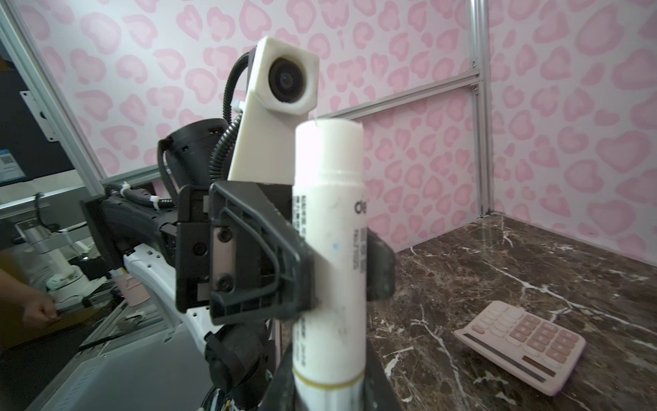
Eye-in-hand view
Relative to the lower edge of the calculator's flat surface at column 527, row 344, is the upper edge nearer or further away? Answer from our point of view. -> further away
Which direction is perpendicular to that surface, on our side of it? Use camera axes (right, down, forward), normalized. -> (-0.13, -0.96, -0.25)
